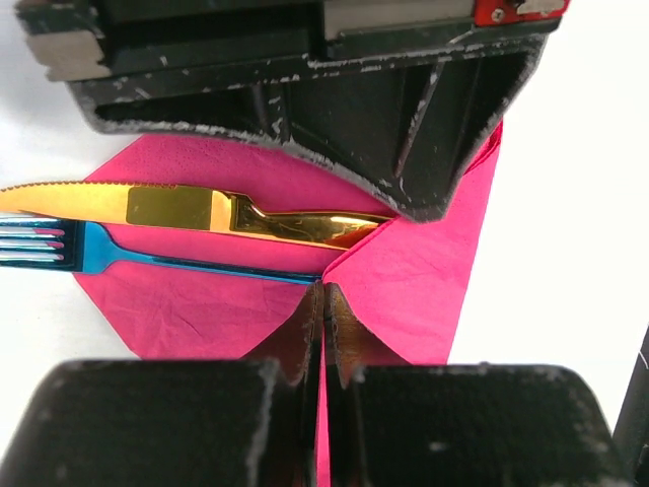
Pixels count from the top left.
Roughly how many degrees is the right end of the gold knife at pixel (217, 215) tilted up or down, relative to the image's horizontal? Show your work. Ends: right (386, 236); left (0, 188)
Result: 7° down
